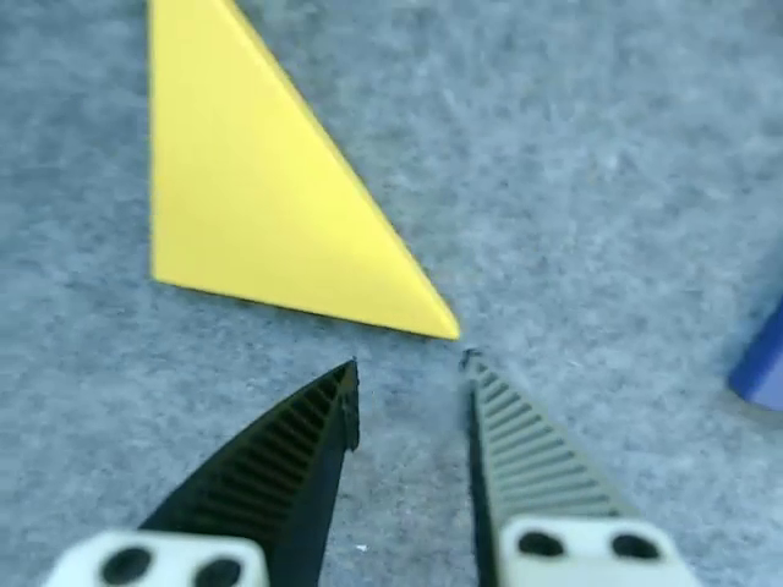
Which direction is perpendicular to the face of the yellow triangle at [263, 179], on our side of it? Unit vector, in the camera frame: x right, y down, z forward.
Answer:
[-0.06, 0.43, -0.90]
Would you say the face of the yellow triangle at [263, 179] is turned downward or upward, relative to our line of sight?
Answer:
Down.
